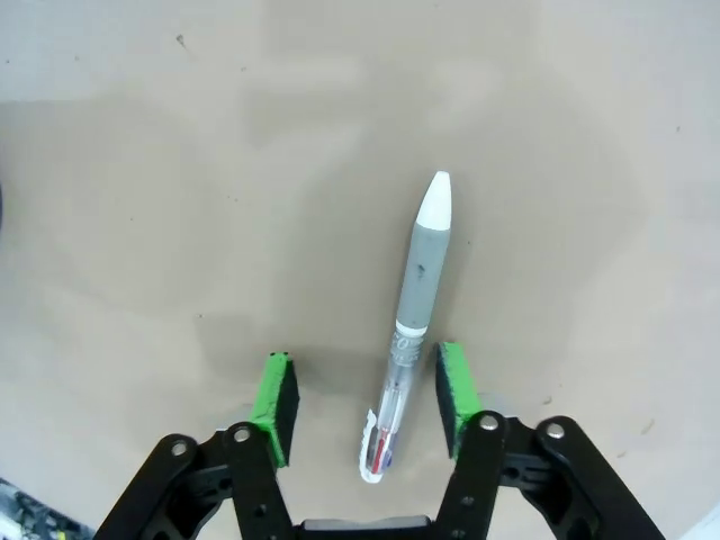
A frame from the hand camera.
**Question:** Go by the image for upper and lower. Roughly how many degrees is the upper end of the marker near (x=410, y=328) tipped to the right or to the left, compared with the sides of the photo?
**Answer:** To the right by 14°.

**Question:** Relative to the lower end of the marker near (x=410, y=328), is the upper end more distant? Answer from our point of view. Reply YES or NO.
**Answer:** NO

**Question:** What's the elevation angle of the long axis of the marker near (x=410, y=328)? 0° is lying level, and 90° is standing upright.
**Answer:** 1°.

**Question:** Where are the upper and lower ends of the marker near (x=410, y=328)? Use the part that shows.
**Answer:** (x=445, y=172) and (x=370, y=482)

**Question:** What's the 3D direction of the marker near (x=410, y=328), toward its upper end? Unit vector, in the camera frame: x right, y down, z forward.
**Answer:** x=0.13, y=-0.88, z=-0.46

